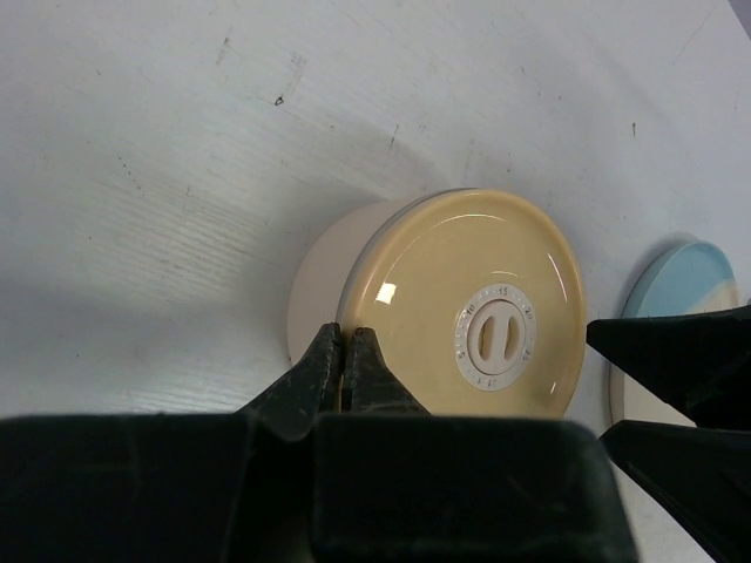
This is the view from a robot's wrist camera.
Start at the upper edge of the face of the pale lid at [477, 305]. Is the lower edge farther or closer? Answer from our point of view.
Farther
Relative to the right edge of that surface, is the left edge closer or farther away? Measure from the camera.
Closer
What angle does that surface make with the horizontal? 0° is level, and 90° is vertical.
3 degrees
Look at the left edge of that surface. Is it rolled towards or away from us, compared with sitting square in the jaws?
Towards us
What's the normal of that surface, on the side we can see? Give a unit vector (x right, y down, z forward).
x=0.50, y=0.10, z=-0.86
